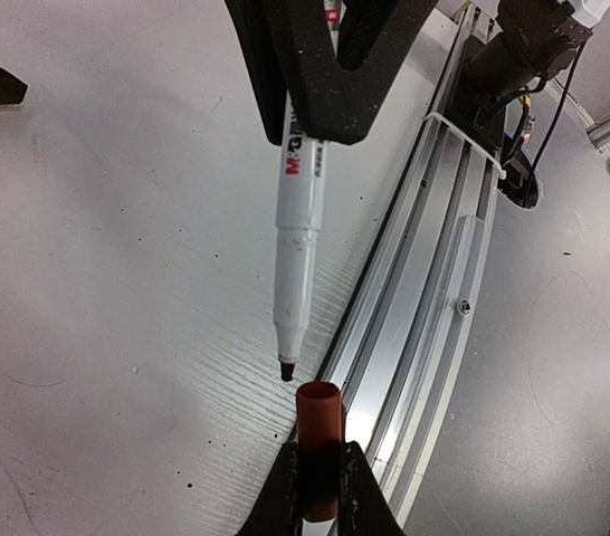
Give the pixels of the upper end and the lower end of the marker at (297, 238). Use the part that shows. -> (309, 95) and (288, 381)
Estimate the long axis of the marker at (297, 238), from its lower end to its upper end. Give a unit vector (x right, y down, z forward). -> x=0.07, y=-0.99, z=-0.13
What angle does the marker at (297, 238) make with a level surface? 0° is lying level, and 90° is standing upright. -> 25 degrees.
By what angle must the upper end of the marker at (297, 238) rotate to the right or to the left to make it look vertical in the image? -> Turn it 4 degrees to the left.
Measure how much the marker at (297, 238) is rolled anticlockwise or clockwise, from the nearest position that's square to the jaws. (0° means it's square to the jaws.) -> 5 degrees clockwise.
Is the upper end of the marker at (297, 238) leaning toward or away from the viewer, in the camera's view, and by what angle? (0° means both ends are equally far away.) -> 4 degrees toward the viewer.
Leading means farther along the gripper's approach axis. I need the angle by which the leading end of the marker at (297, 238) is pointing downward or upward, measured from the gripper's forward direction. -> 71 degrees upward.
